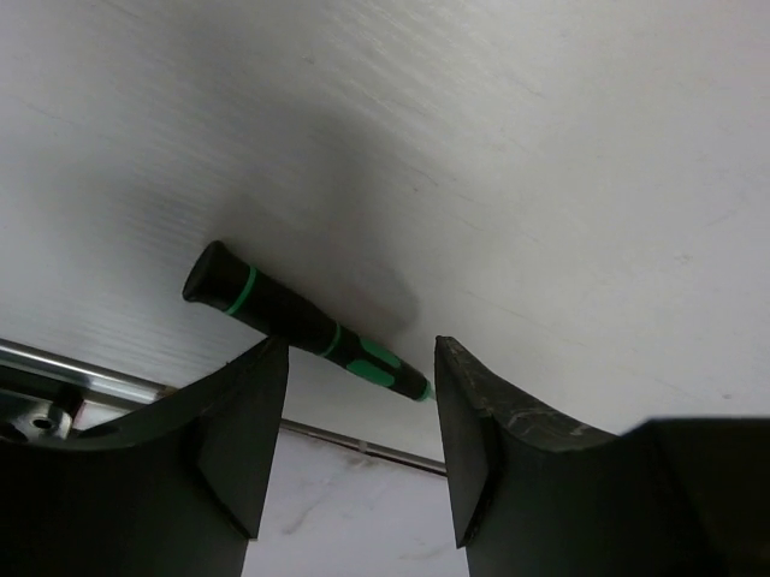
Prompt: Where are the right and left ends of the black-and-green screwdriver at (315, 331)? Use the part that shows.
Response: (431, 395) and (194, 265)

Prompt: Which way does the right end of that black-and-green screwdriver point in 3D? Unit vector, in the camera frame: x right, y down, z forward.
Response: x=0.69, y=0.47, z=0.55

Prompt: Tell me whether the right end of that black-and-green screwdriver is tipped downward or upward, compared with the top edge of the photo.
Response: Down

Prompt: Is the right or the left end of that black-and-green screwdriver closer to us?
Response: Left

